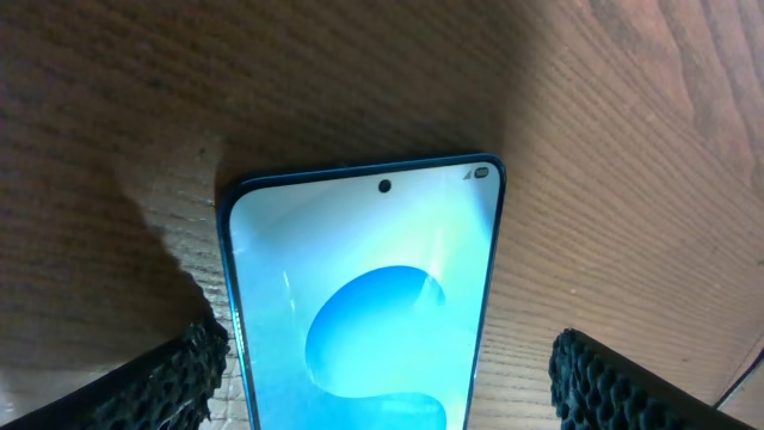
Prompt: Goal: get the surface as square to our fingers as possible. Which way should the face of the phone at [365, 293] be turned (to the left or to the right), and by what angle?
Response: turn it left by 25°

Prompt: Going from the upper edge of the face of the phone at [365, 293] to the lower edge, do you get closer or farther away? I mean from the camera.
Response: farther away

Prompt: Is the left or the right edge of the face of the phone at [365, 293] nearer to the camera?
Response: left

